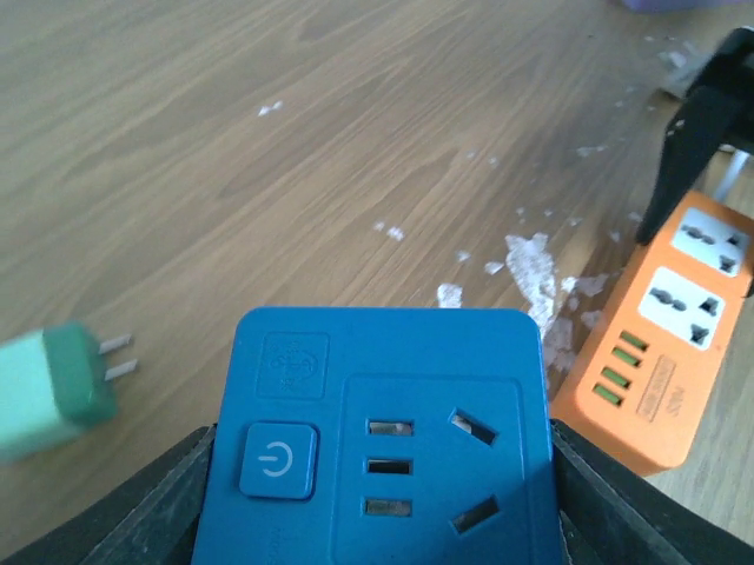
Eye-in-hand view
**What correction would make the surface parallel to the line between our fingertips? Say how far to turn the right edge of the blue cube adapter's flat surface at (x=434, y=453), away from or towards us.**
turn it away from us by 4 degrees

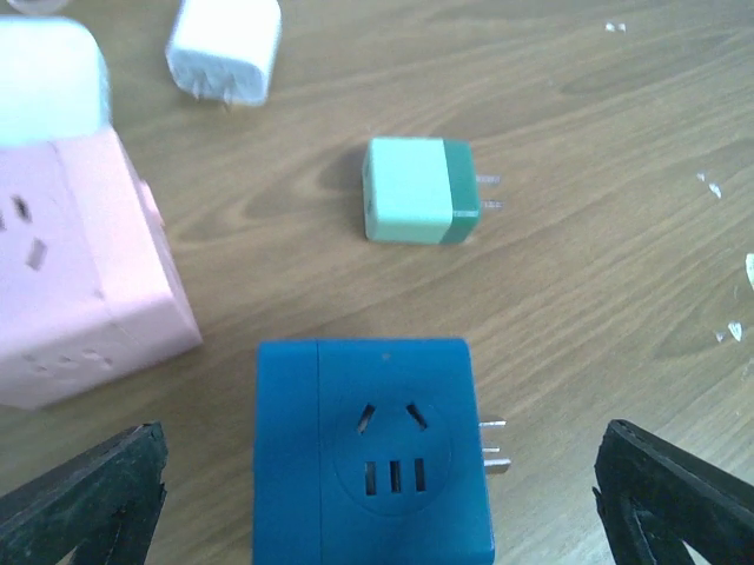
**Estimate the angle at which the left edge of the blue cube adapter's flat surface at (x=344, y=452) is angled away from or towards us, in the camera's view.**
towards us by 7 degrees

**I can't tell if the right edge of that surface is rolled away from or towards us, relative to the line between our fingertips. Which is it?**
away from us

